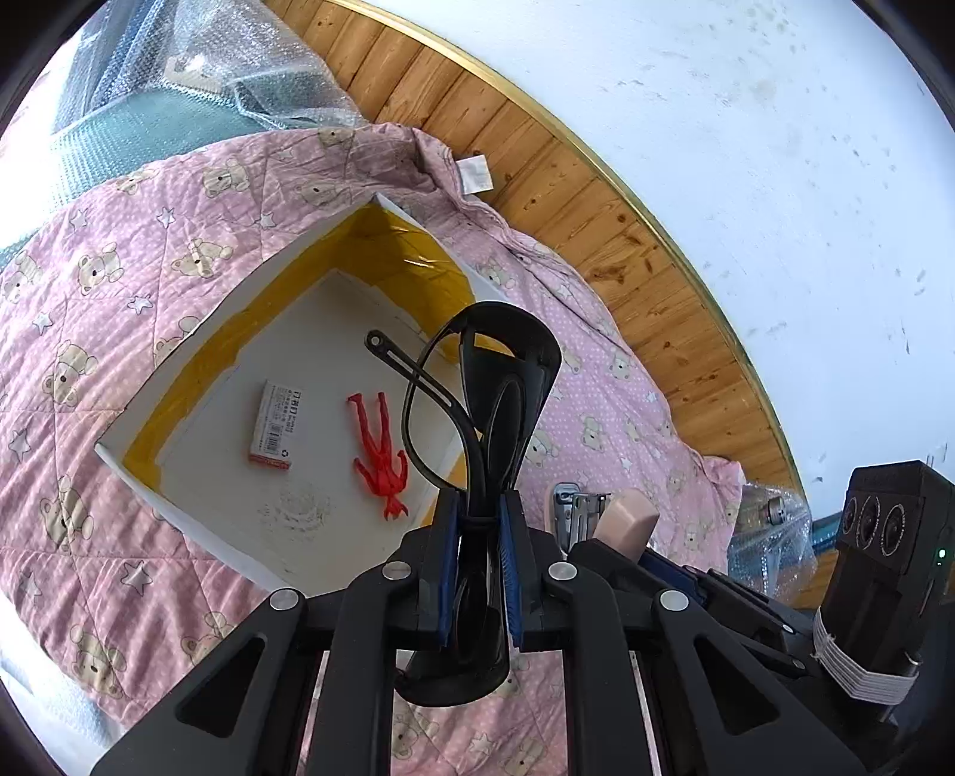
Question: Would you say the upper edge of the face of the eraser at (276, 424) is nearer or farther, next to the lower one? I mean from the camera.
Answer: farther

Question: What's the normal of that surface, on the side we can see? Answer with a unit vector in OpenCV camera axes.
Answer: (0.58, -0.40, -0.71)

